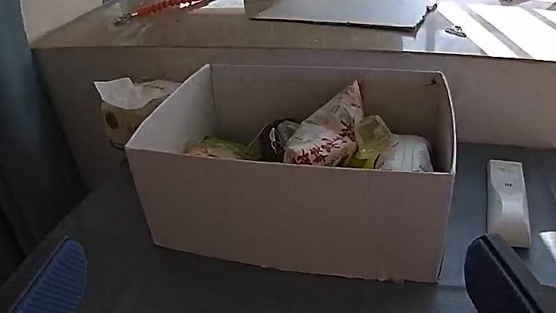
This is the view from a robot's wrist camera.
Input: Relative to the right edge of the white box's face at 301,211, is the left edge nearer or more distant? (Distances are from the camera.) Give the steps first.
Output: Normal (right, down, forward): [-0.27, 0.53, -0.80]
Result: More distant
